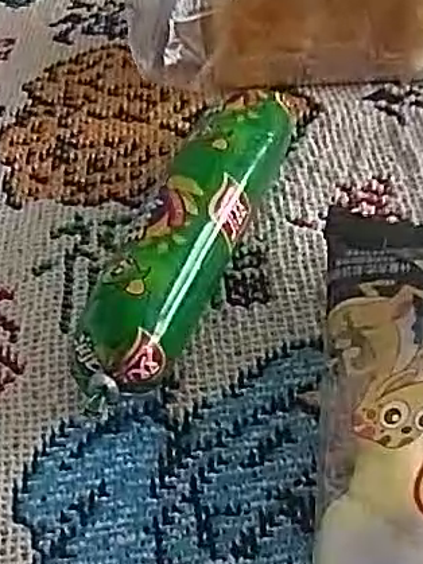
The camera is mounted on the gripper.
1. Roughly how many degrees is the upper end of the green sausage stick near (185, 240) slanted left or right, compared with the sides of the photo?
right by 30°
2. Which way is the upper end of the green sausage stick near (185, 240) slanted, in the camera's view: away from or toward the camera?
away
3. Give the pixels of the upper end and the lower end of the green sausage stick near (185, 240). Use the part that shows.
(277, 90) and (100, 394)
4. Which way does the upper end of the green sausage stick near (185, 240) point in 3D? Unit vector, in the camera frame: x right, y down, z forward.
(0.36, -0.70, 0.61)
